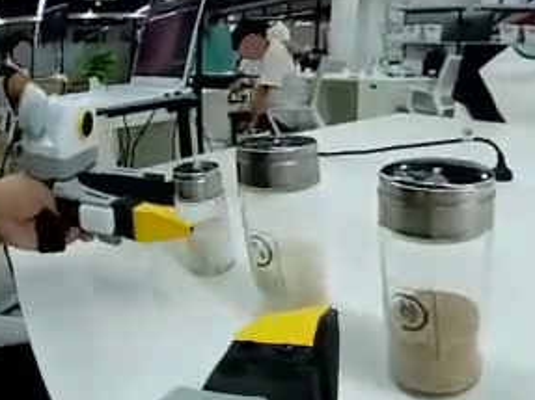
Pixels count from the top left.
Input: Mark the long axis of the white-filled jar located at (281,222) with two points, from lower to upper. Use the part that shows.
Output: (295,307) and (273,135)
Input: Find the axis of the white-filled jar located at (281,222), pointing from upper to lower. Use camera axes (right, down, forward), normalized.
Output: (0.10, 0.95, 0.29)
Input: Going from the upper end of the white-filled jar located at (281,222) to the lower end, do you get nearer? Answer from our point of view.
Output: No.
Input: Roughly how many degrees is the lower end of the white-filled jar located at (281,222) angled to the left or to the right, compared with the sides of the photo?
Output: 7 degrees right.
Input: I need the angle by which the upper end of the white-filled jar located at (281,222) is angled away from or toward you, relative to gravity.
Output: 2 degrees away.
